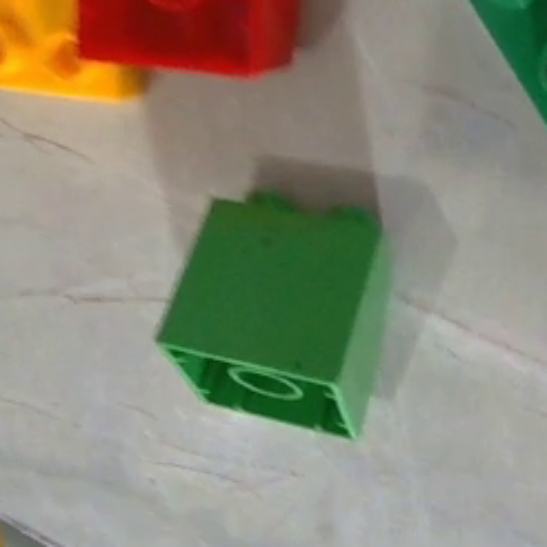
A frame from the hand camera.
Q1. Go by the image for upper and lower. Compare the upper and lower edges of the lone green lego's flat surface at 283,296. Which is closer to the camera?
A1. Lower.

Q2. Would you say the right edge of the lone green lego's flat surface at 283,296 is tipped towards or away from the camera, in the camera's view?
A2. Towards.

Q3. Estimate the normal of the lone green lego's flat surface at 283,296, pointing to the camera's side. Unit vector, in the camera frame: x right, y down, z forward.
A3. (-0.18, -0.42, -0.89)

